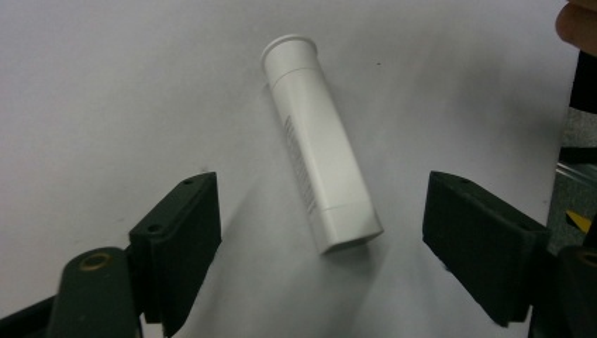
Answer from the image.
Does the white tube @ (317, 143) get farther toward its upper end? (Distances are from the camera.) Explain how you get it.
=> Ends: upper (280, 37); lower (351, 245)
Axis, lower to upper (right, down, forward): (-0.27, -0.88, 0.39)
Result: Yes
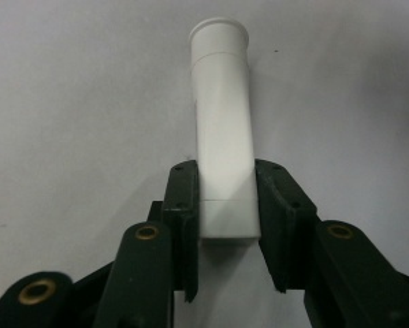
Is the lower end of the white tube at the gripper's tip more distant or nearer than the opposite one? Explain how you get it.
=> Ends: lower (236, 239); upper (211, 18)
Axis, upper to lower (right, down, forward): (0.06, 0.90, -0.44)
Result: Nearer
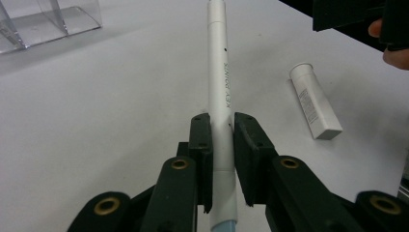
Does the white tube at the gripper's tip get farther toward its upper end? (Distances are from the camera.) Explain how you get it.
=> Ends: upper (215, 0); lower (226, 227)
Axis, lower to upper (right, down, forward): (-0.02, -0.94, 0.34)
Result: Yes
